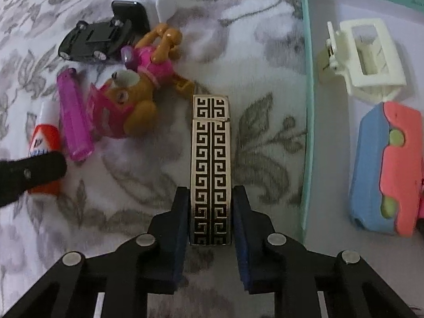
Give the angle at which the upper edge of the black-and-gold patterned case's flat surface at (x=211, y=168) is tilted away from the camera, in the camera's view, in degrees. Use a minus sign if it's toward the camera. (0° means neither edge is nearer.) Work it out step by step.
Normal (right, down, forward): (-0.01, -0.31, -0.95)
Result: 16
